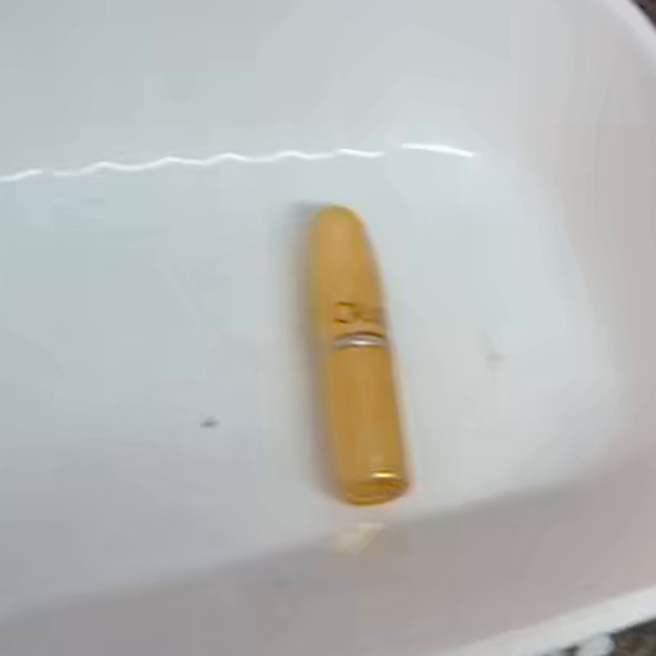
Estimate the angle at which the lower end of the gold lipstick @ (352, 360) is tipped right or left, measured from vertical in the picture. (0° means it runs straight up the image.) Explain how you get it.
Ends: lower (373, 508); upper (330, 205)
Result: 8° right
